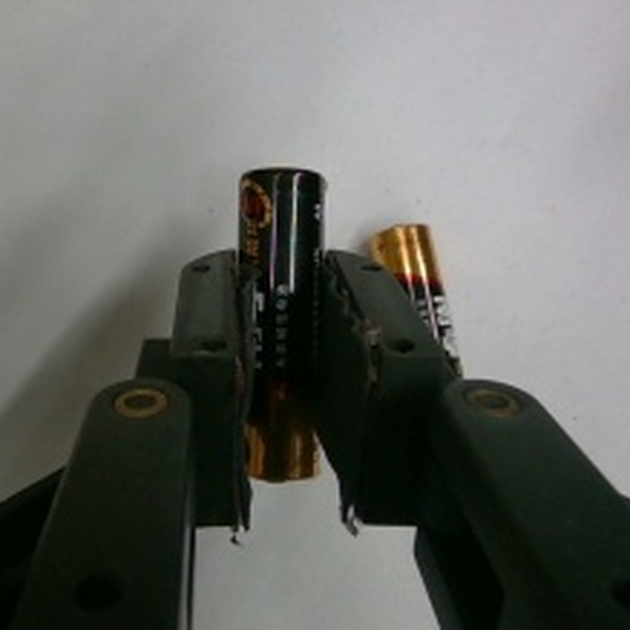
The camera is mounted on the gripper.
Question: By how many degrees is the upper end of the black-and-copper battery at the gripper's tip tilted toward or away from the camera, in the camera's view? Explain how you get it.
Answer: Ends: upper [284, 168]; lower [282, 482]
Axis, lower to upper (right, down, forward): x=0.01, y=-1.00, z=-0.04
Result: 3 deg toward

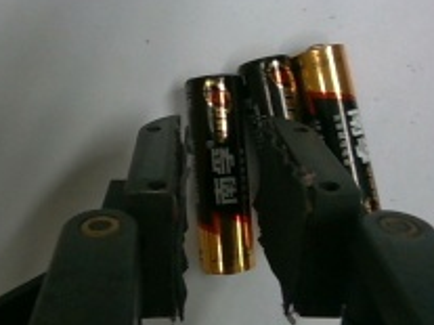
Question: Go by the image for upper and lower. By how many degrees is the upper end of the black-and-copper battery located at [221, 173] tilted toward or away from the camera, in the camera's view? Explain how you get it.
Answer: Ends: upper [211, 75]; lower [231, 273]
Axis, lower to upper (right, down, forward): x=-0.10, y=-0.99, z=-0.04
Result: 4 deg toward

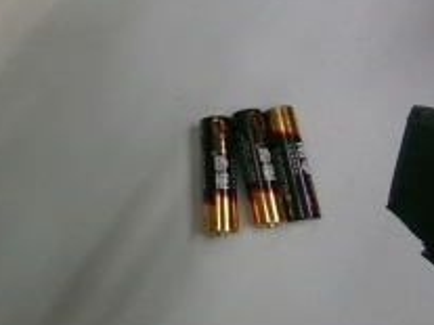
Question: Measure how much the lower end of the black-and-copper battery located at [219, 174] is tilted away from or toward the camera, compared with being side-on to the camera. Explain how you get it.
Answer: Ends: lower [221, 233]; upper [217, 116]
Axis, upper to lower (right, down, forward): x=0.03, y=0.98, z=-0.18
Result: 9 deg toward

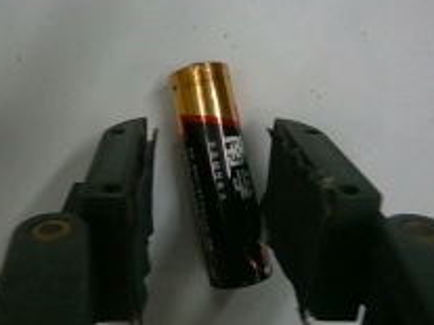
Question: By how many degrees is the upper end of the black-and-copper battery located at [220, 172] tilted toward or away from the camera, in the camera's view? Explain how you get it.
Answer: Ends: upper [200, 62]; lower [240, 287]
Axis, lower to upper (right, down, forward): x=-0.17, y=-0.98, z=0.05
Result: 1 deg away

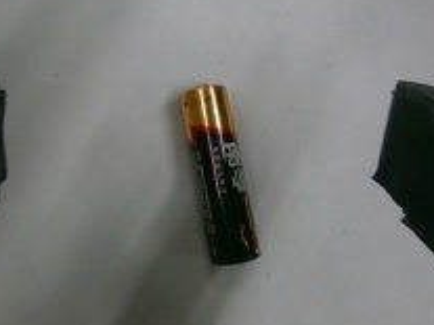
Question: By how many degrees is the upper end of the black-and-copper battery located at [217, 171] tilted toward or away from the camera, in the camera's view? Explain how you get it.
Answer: Ends: upper [199, 85]; lower [237, 263]
Axis, lower to upper (right, down, forward): x=-0.20, y=-0.98, z=0.02
Result: 0 deg

